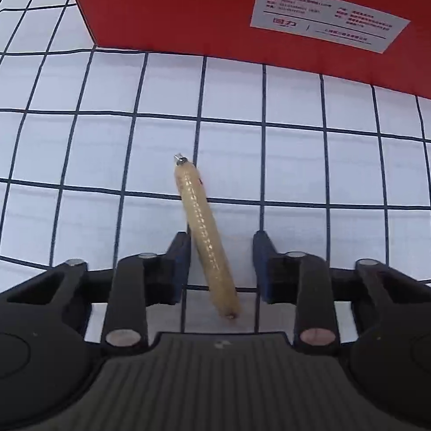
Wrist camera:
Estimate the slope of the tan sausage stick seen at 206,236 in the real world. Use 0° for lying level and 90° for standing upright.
4 degrees

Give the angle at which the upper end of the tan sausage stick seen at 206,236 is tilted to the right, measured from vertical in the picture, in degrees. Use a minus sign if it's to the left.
-18

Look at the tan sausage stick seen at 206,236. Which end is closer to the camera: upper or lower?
the lower end

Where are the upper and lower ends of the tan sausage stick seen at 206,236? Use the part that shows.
179,153 and 234,318

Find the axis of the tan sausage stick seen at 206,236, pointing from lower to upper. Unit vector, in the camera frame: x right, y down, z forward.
[-0.31, -0.93, 0.19]

